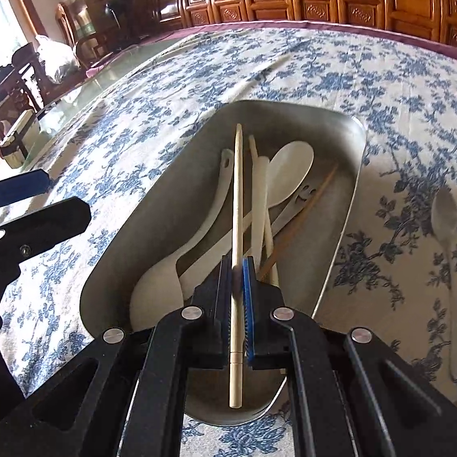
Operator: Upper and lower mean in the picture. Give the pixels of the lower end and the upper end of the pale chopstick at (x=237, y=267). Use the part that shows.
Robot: (x=237, y=408) and (x=238, y=123)
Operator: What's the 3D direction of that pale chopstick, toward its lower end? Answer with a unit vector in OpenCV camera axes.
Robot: (-0.02, 0.86, -0.51)
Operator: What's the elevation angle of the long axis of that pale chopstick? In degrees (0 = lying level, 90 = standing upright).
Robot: 1 degree
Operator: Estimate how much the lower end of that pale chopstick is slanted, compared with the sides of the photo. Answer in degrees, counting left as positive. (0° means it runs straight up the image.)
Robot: 0
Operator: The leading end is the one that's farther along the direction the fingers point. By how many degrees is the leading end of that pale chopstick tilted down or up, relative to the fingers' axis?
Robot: up by 39 degrees
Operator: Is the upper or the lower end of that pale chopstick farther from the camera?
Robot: upper
